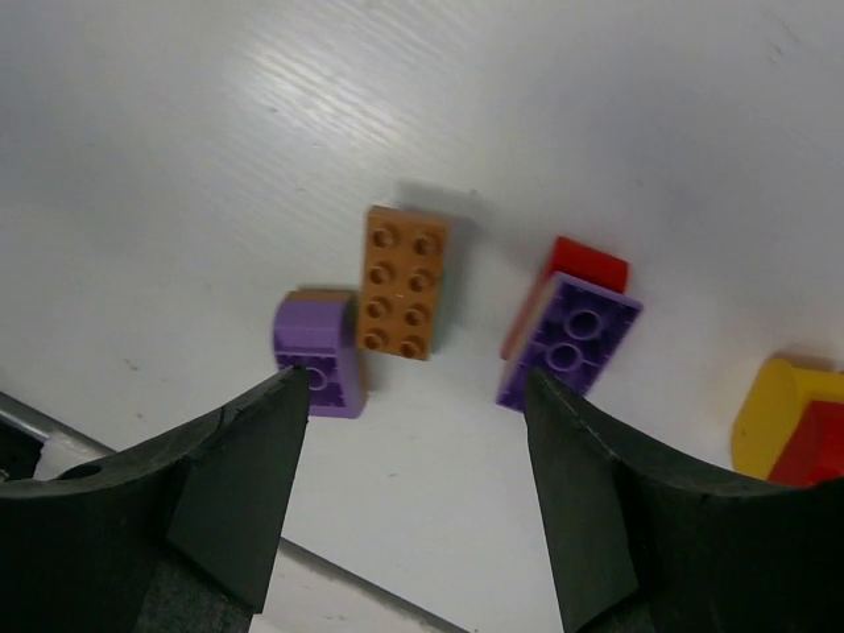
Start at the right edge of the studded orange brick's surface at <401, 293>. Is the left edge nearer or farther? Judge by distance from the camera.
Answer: Farther.
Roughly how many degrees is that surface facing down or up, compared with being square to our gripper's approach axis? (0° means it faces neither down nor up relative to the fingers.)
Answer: Up by 19 degrees.
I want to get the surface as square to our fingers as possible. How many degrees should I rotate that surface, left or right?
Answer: Turn it right by 7 degrees.
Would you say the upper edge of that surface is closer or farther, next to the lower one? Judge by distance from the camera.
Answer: Closer.
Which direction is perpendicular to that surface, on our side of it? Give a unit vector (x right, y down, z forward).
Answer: x=-0.14, y=0.51, z=-0.85
